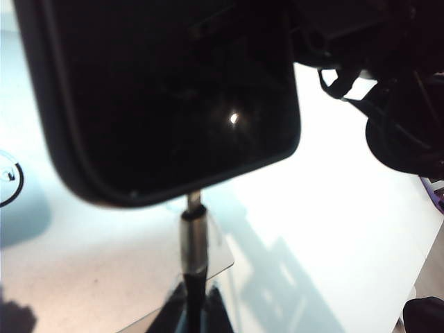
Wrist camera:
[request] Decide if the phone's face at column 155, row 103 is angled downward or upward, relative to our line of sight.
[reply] up
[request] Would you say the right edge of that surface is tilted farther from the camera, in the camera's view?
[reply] yes
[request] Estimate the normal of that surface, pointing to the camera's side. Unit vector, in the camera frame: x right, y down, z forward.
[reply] x=0.74, y=-0.11, z=-0.66
